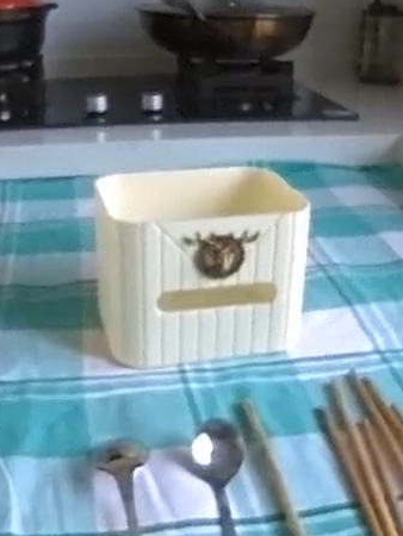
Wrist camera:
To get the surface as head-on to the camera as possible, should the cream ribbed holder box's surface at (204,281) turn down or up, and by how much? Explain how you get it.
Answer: Normal (right, down, forward): x=0.22, y=0.41, z=-0.88
Result: Turn it 26 deg up.
